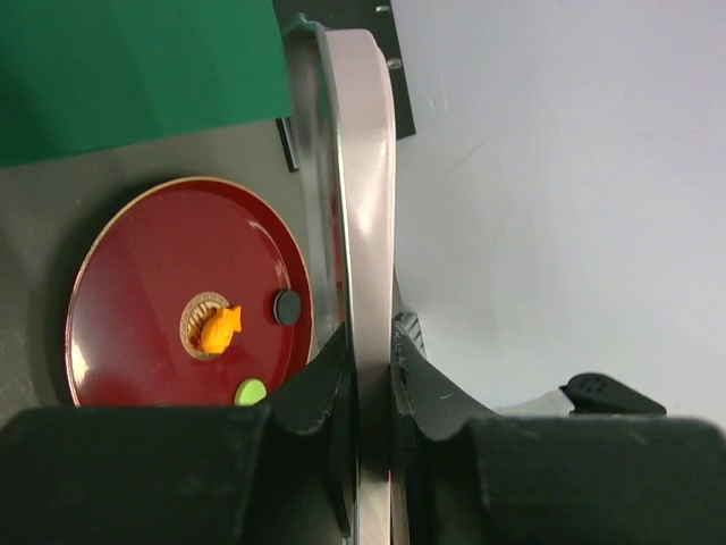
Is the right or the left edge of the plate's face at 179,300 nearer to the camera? The left edge.
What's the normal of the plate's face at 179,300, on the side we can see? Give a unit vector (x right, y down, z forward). x=0.86, y=-0.02, z=-0.51
